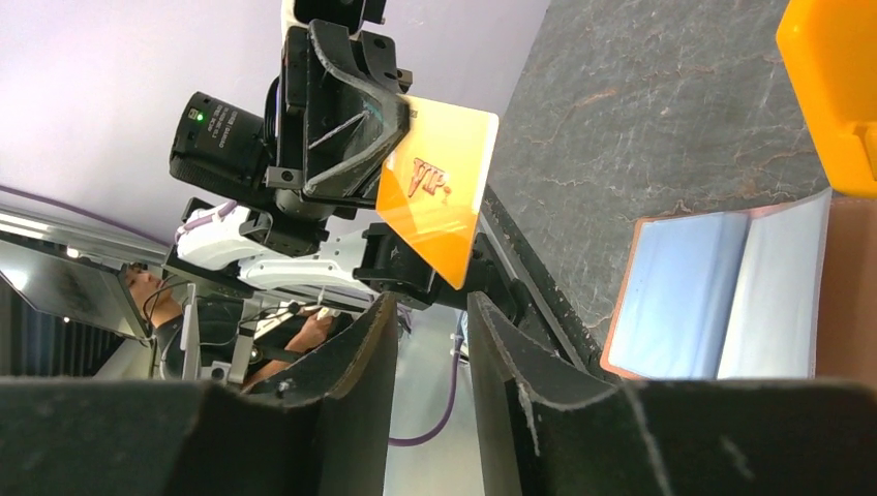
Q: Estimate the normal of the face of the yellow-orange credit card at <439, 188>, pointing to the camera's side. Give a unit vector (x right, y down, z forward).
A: (-0.86, -0.06, -0.51)
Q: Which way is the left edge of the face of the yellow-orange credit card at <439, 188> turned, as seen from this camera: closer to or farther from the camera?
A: Farther
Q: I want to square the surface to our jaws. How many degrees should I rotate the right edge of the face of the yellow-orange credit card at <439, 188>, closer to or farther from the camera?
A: Turn it 59° farther from the camera
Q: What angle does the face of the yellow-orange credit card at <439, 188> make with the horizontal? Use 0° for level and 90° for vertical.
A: 20°
